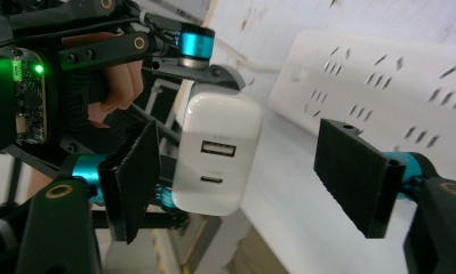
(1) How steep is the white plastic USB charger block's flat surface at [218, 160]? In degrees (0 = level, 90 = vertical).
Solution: 62 degrees
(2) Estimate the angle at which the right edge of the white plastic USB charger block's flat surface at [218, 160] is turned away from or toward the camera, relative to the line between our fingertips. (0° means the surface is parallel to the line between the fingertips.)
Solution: 4 degrees toward
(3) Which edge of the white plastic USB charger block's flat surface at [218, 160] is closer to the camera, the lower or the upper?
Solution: upper
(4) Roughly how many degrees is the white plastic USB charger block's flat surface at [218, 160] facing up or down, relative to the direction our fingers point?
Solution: 2 degrees down
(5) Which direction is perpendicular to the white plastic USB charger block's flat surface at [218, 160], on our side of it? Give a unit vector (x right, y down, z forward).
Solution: (-0.01, 0.33, -0.94)
